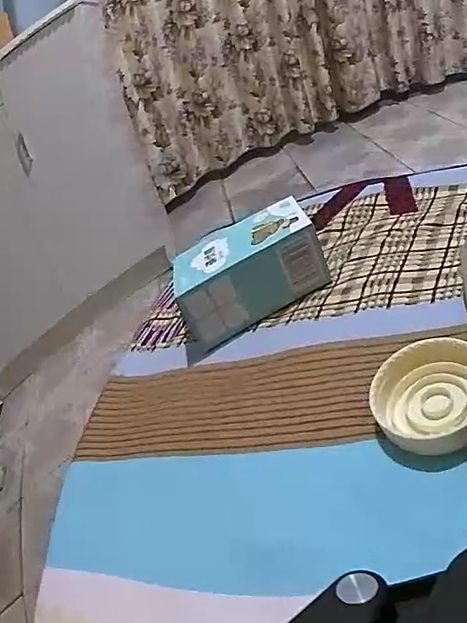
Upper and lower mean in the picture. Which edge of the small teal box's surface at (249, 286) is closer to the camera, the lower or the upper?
The upper edge.
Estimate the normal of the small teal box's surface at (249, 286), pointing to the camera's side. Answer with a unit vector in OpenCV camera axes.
[0.10, 0.40, -0.91]
